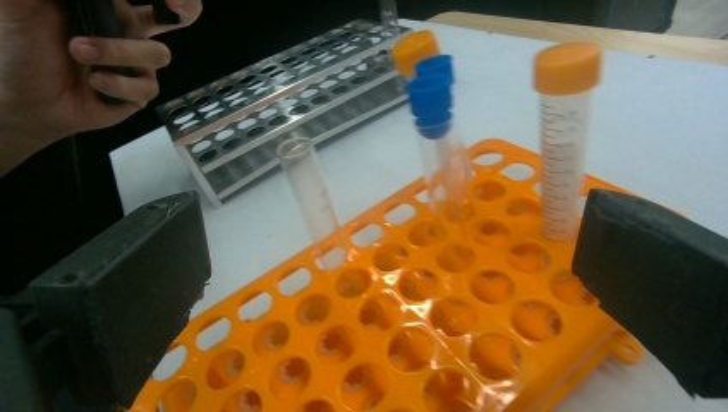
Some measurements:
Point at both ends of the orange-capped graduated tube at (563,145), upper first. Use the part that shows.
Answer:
(567,43) and (559,240)
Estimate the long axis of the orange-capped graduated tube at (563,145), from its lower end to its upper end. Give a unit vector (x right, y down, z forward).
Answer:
(-0.29, -0.75, -0.60)
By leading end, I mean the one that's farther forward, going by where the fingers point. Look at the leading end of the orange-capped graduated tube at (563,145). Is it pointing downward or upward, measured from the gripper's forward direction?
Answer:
Downward.
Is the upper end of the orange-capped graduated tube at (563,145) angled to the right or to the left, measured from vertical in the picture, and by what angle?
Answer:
To the right by 2°.
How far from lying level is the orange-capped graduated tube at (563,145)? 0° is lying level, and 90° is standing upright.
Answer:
87°.
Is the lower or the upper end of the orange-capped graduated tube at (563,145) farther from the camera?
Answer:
The lower end.
